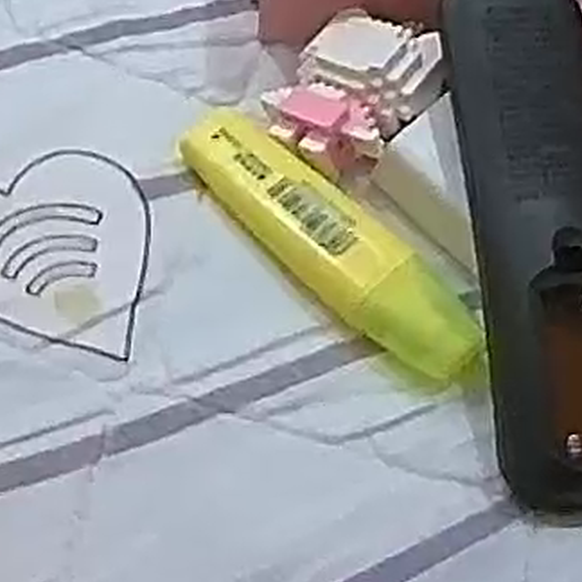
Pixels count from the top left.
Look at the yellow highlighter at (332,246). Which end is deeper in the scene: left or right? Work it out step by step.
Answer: Ends: right (467,369); left (199,119)
Axis, left to right (right, down, forward): x=0.66, y=0.67, z=-0.35
Result: The left end.
